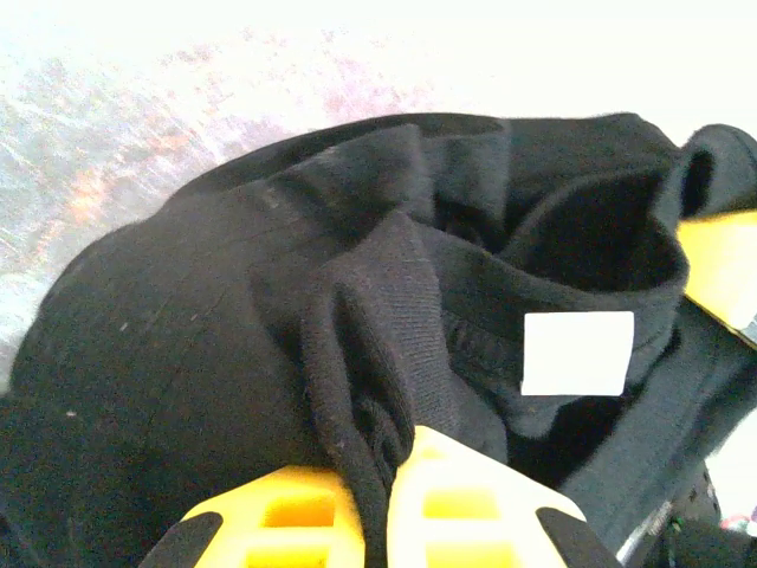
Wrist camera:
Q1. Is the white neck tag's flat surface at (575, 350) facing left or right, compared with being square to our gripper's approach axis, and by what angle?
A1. Left by 7°

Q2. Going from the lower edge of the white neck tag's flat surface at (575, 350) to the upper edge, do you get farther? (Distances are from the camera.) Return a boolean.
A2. False

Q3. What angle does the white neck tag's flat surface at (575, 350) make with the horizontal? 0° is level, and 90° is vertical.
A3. 51°

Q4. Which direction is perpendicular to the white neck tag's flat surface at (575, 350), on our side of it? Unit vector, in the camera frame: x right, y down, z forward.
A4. (-0.12, 0.36, -0.92)

